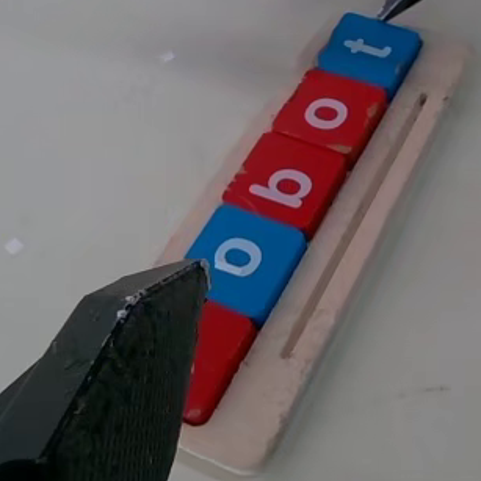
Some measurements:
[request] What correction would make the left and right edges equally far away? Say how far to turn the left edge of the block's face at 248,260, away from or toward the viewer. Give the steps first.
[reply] Normal (right, down, forward): [-0.19, -0.53, -0.82]
Result: turn it 12° toward the viewer
